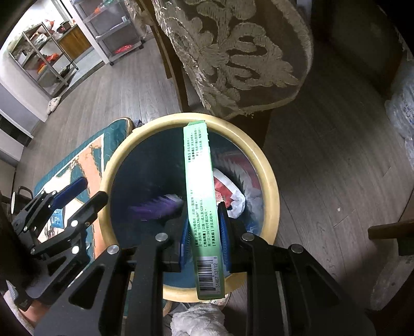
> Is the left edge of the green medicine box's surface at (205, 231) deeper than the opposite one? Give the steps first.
Normal (right, down, forward): [-0.19, -0.37, -0.91]
Result: yes
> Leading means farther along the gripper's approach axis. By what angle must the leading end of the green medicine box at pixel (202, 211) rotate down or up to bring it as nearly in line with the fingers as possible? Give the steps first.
Ends: upper (193, 121); lower (211, 299)
Axis, lower to upper (right, down, forward): [-0.10, -0.93, 0.37]
Fingers: [-0.01, -0.25, 0.97]
Result: turn it 54° down
